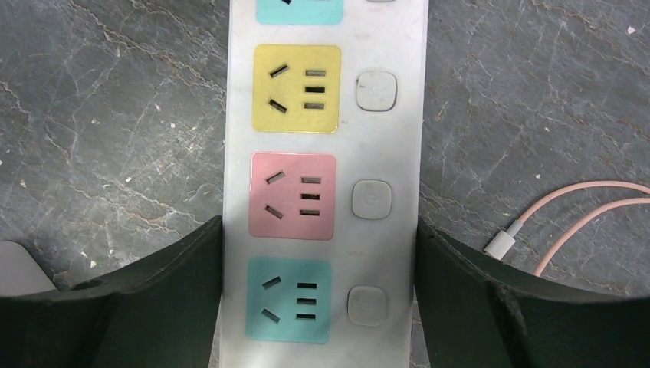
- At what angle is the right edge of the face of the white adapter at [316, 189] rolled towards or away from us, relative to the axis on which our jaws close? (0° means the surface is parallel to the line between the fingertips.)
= 1 degree towards
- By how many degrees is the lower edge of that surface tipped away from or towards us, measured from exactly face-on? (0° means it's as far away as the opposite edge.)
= 3 degrees away
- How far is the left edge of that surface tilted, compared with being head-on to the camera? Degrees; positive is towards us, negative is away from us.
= -2
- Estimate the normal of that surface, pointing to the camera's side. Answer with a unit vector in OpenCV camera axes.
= x=-0.01, y=0.03, z=-1.00
